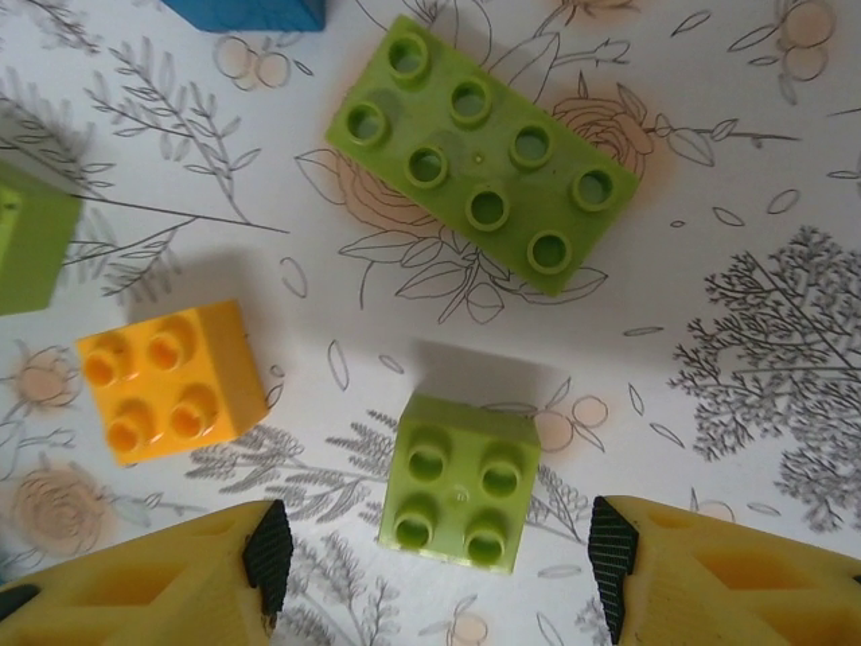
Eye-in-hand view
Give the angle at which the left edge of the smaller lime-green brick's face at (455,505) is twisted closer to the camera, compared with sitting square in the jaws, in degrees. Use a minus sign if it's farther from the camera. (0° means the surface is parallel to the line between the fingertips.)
-7
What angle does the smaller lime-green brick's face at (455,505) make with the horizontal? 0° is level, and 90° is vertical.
2°
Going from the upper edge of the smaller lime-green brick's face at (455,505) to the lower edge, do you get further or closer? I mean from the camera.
further
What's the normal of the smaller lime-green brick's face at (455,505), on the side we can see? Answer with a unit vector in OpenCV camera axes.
(-0.12, 0.11, -0.99)
